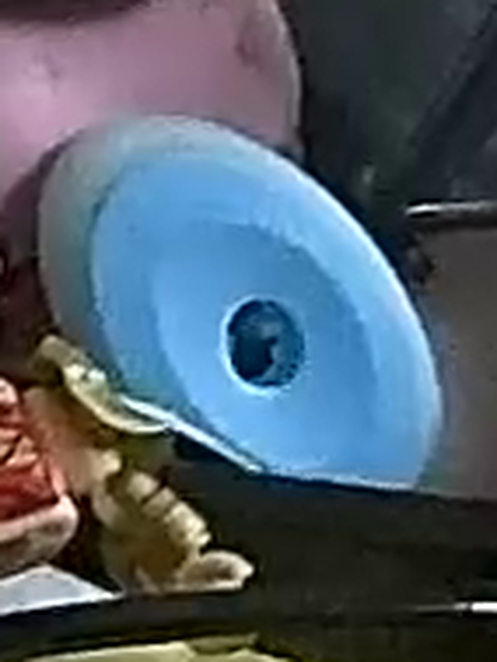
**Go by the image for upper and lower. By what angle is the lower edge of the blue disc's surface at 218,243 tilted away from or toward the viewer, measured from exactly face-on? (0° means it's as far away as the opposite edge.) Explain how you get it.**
Normal (right, down, forward): (0.56, 0.12, -0.82)
Result: 6° away from the viewer

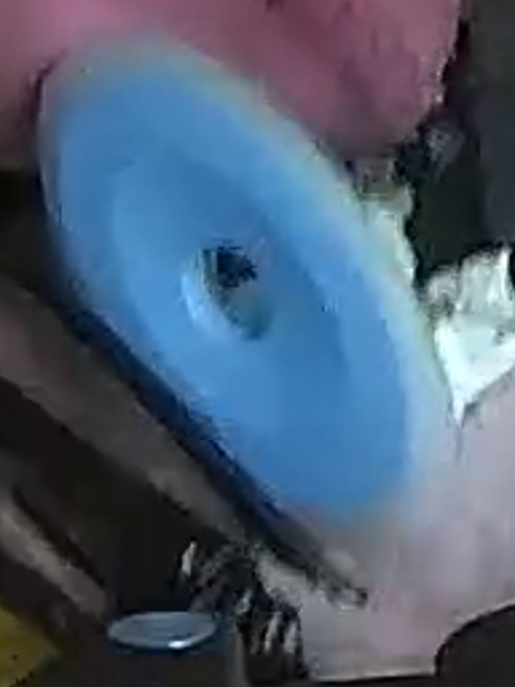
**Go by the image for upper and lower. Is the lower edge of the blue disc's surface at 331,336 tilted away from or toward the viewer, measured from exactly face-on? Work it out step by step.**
Normal (right, down, forward): (-0.40, 0.17, -0.90)
Result: away from the viewer

